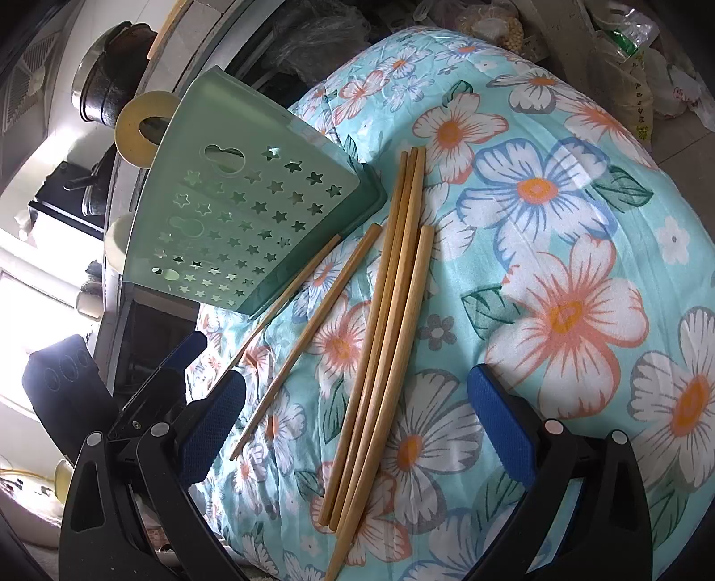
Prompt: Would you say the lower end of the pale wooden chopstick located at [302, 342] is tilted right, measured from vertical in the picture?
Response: Nope.

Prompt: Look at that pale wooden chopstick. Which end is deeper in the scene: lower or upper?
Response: The lower end.

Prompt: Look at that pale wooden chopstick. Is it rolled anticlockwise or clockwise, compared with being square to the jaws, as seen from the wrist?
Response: Clockwise.

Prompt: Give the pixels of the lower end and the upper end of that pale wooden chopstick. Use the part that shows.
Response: [231, 459] and [377, 224]

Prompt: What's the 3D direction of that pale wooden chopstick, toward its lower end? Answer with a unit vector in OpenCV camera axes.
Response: (-0.54, 0.82, 0.16)

